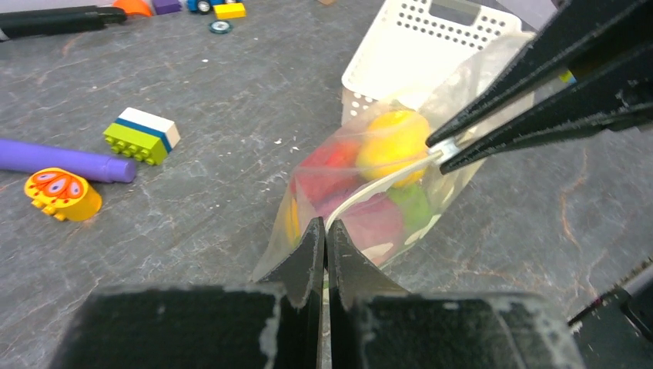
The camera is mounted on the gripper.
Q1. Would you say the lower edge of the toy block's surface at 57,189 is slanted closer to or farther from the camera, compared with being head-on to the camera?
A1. Closer.

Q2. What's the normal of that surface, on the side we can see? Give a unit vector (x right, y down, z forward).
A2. [0.09, -0.52, -0.85]

